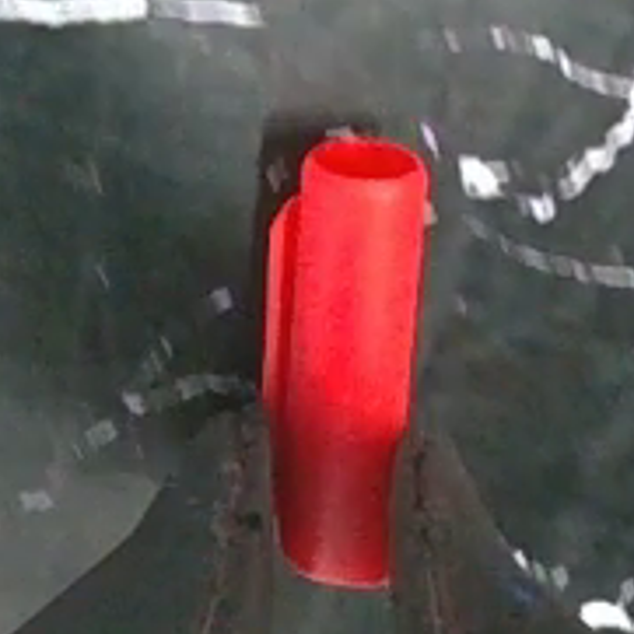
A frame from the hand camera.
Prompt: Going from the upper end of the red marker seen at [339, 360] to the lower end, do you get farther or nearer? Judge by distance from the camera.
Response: Farther.

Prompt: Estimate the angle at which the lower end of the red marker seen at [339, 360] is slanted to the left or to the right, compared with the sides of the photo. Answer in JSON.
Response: {"direction": "left", "degrees": 4}

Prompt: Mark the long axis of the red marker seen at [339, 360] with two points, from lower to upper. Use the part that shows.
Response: [322, 583] and [355, 140]

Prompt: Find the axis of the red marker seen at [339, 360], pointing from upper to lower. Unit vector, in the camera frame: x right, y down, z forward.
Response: (-0.06, 0.93, 0.35)

